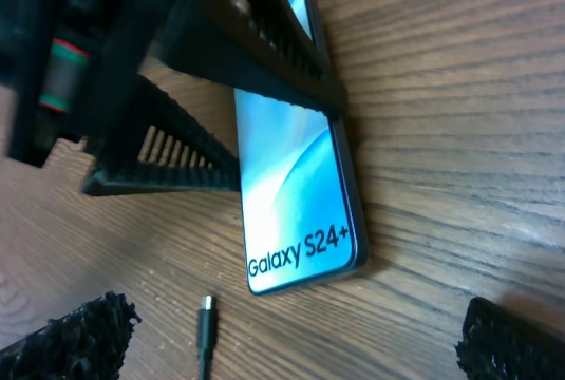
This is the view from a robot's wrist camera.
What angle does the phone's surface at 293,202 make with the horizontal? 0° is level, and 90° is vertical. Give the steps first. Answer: Normal (right, down, forward): x=-0.72, y=-0.19, z=-0.66
Up: x=-0.59, y=-0.24, z=-0.77
Result: 10 degrees
